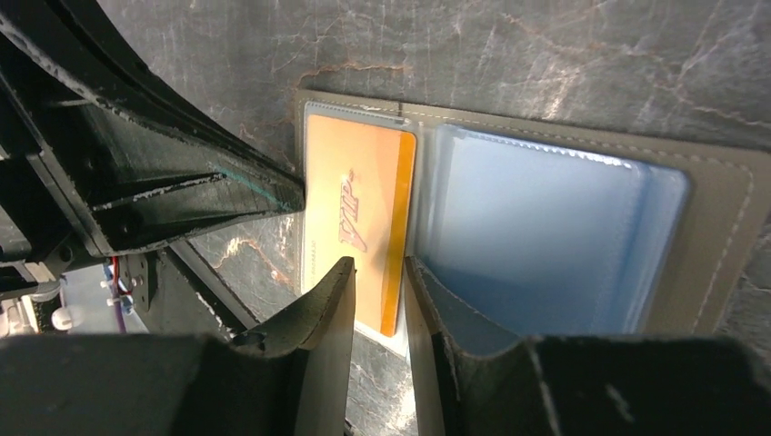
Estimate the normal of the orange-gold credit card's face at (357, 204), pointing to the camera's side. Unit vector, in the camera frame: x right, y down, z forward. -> (-0.64, 0.16, -0.75)
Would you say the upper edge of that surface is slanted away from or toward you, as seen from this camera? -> Toward me.
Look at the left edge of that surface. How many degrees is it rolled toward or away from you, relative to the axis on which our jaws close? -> Away from me by 40 deg.
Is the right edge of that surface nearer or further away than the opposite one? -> Nearer.
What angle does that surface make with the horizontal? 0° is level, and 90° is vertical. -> 2 deg.
